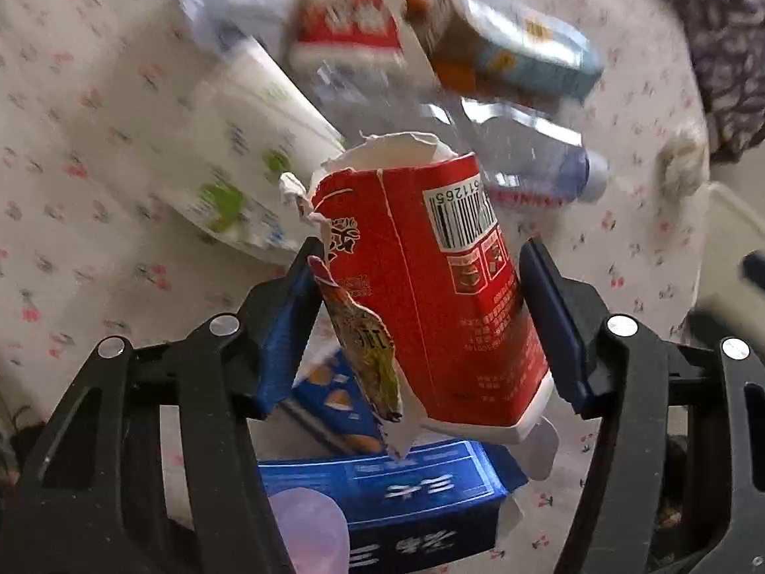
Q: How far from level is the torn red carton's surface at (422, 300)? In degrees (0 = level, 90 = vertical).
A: 36 deg.
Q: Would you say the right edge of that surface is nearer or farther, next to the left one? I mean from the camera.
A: Nearer.
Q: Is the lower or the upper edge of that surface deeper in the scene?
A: Lower.
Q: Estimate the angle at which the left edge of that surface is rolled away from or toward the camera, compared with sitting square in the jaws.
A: Away by 10 deg.
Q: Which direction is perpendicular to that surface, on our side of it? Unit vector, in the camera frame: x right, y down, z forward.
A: x=-0.26, y=0.33, z=-0.91
